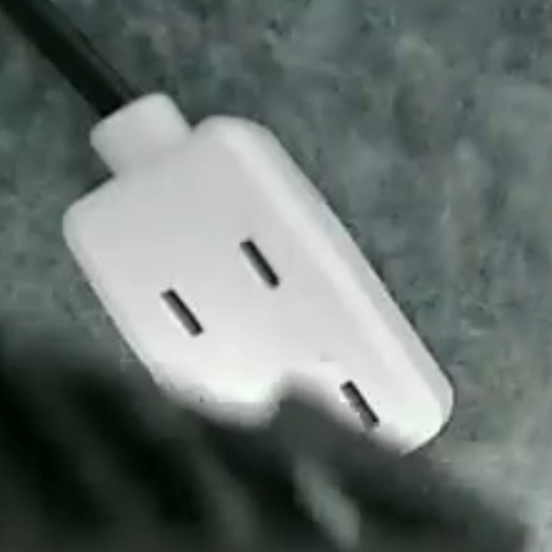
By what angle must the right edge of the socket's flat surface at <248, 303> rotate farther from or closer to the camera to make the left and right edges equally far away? turn it farther from the camera by 15°
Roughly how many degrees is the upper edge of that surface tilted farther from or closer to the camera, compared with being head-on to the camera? closer by 2°
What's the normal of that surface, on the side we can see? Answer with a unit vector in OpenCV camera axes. (-0.23, 0.00, -0.97)
